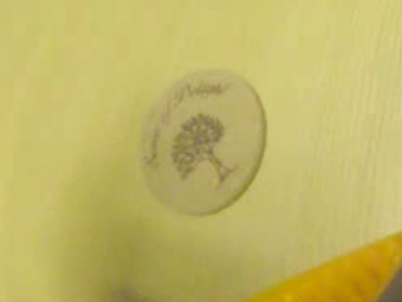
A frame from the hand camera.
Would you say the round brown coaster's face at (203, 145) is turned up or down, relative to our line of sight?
up
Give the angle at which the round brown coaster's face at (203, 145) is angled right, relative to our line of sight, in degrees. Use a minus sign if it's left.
-40
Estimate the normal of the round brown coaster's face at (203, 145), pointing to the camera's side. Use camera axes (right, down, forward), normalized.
x=-0.62, y=-0.29, z=-0.73
